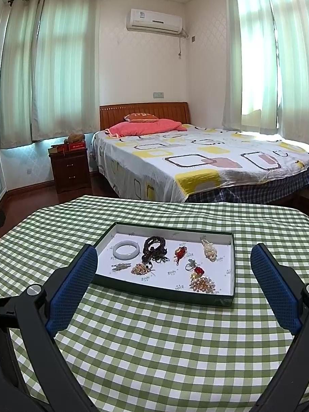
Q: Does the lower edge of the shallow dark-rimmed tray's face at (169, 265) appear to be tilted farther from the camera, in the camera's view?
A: No
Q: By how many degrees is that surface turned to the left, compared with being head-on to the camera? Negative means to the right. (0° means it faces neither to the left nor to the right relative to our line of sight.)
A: 3
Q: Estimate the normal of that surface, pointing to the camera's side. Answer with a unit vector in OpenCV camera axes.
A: x=-0.07, y=-0.89, z=-0.44
